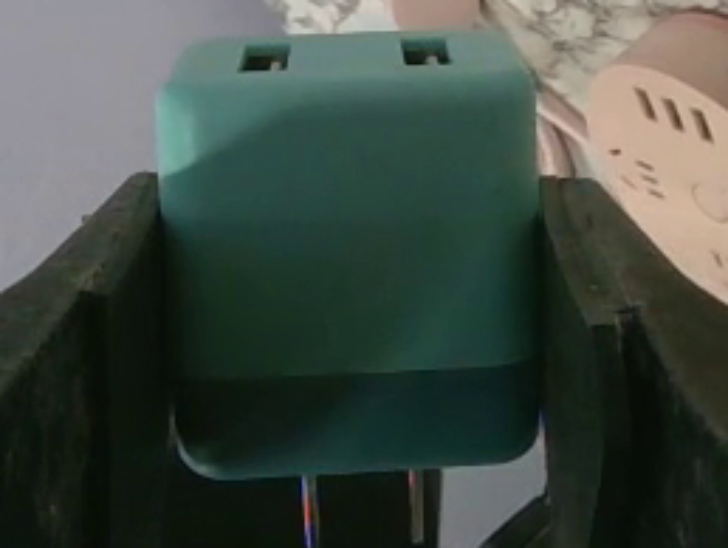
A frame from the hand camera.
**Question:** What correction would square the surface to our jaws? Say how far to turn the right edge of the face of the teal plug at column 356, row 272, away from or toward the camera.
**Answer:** turn it toward the camera by 2°

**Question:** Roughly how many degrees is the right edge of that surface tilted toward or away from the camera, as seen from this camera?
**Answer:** 0°

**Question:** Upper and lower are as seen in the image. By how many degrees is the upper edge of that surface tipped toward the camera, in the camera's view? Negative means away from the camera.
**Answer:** 18

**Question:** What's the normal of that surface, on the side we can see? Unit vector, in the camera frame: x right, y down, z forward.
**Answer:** [0.00, 0.31, -0.95]

